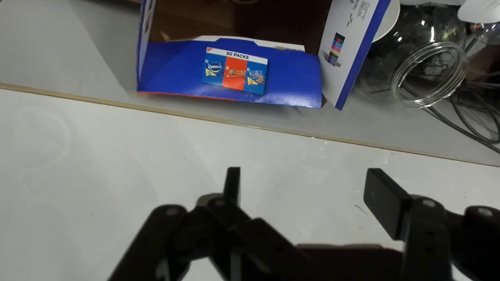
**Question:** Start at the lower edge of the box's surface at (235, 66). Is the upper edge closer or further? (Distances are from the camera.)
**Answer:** further

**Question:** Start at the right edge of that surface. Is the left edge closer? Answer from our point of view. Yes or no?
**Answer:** yes

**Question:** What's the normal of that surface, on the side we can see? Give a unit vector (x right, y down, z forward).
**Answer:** (0.17, -0.26, -0.95)

